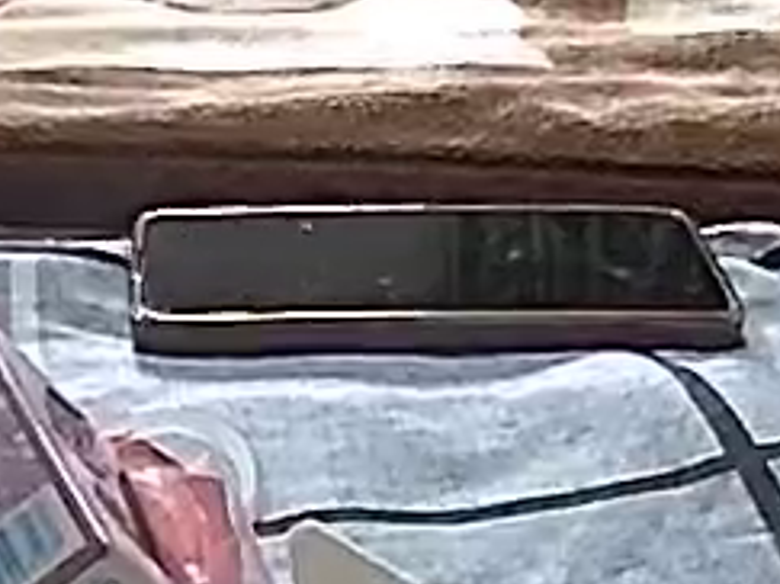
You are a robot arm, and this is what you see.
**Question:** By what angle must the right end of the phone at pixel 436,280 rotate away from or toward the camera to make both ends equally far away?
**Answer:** Turn it toward the camera by 6 degrees

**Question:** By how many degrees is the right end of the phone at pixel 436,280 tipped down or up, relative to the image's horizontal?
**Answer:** 0 degrees

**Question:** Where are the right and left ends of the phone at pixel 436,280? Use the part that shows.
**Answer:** 743,286 and 129,284

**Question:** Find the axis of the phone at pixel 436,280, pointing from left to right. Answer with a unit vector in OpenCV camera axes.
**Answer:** (1.00, 0.00, 0.08)

